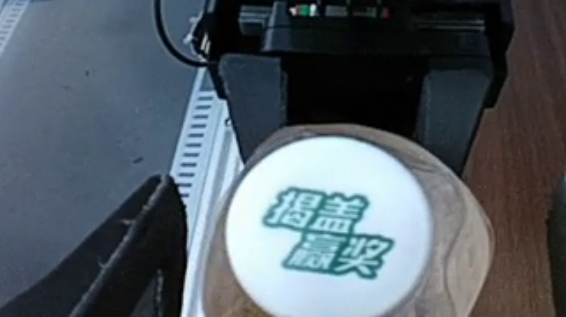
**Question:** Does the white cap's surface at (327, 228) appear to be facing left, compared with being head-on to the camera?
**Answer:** Yep

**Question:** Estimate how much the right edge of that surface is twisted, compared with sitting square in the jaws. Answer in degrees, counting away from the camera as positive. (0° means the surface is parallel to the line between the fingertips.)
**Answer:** -4

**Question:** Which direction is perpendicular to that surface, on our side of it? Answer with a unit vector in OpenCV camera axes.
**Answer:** (-0.21, -0.25, -0.95)

